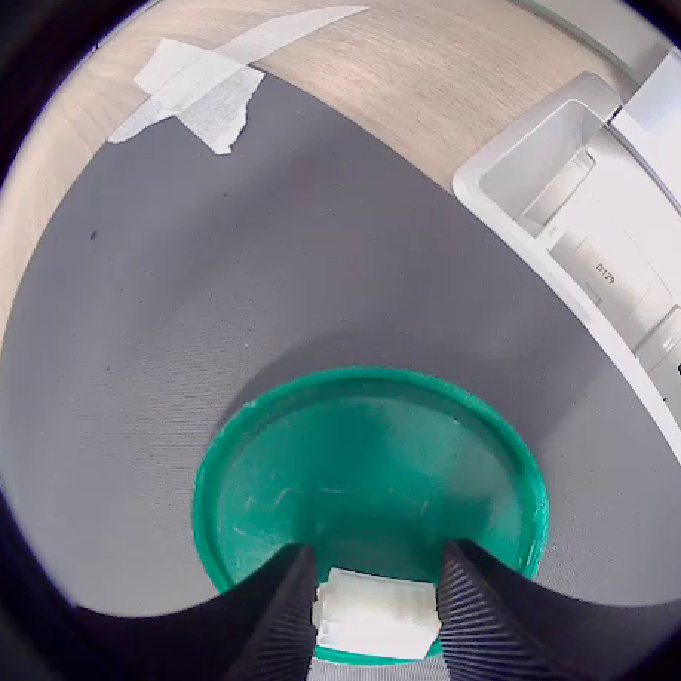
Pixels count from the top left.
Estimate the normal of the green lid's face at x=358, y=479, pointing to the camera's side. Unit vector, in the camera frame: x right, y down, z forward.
(-0.05, -0.04, -1.00)

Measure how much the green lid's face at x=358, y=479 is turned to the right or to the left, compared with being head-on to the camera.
1 deg left

